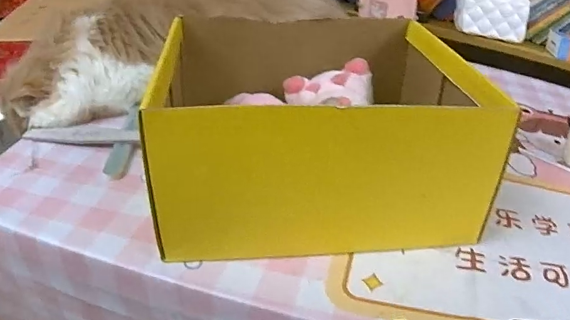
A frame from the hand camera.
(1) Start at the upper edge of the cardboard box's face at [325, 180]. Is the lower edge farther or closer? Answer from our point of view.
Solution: Farther.
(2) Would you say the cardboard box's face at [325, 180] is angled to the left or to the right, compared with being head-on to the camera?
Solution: To the right.
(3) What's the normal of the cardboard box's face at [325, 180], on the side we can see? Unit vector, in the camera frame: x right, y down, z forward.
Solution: (0.11, 0.54, -0.84)
